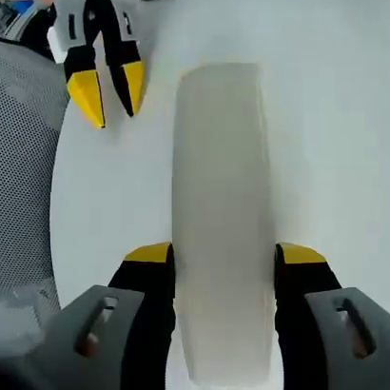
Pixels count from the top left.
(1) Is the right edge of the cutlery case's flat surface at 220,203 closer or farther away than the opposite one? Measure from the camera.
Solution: closer
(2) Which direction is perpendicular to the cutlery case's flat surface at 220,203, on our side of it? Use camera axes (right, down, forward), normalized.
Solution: (-0.29, -0.10, -0.95)
